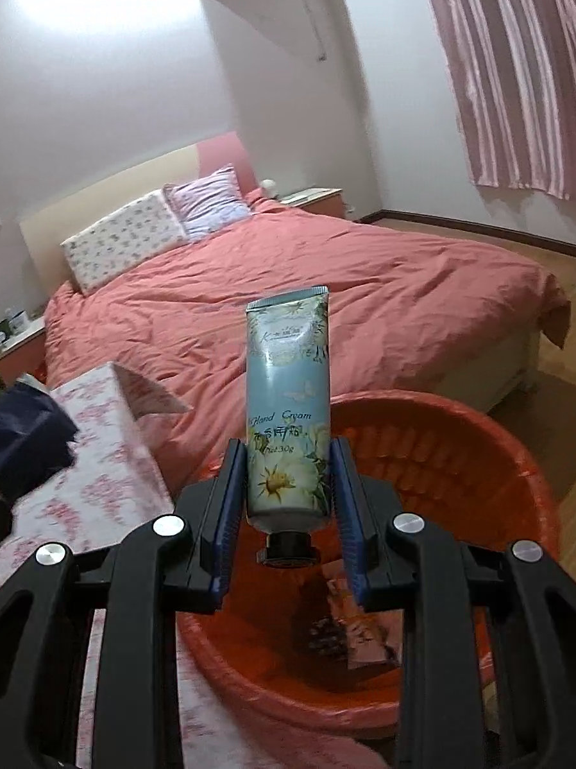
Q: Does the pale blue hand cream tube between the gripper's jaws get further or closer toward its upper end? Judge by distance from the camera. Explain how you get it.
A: Ends: upper column 288, row 286; lower column 290, row 566
Axis, lower to upper (right, down, forward): x=0.00, y=-0.87, z=0.49
Result: Further.
